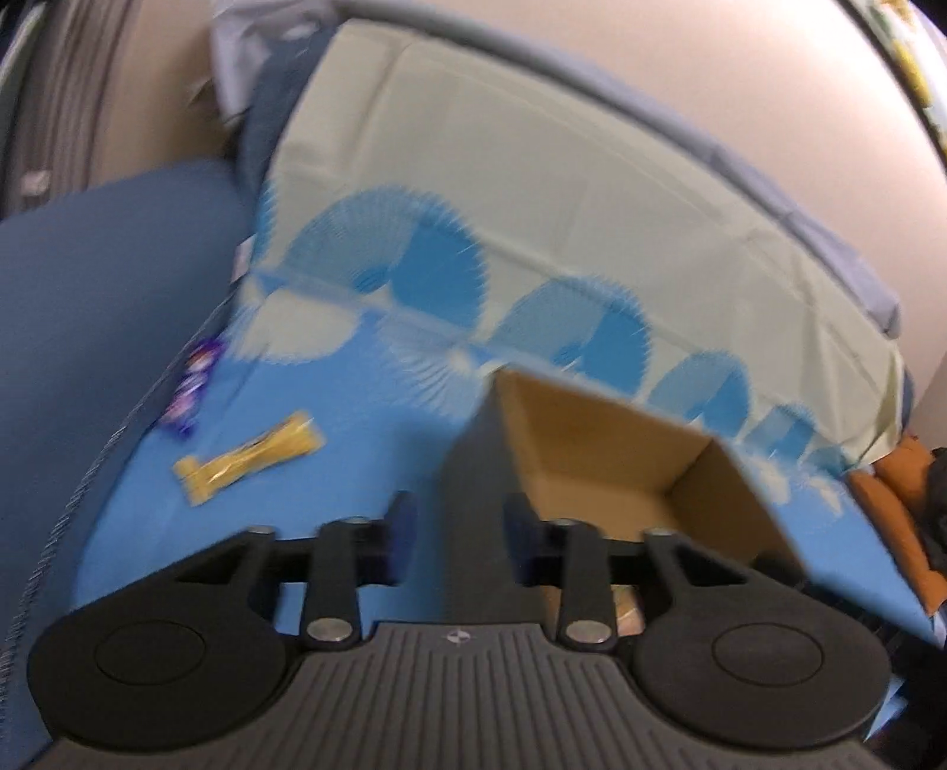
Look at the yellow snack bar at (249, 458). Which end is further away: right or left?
Right.
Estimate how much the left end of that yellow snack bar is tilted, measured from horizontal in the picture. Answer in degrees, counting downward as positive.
25
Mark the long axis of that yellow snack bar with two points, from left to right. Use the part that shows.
(181, 489) and (318, 426)
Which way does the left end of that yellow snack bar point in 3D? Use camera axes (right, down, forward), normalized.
x=-0.59, y=0.30, z=-0.75
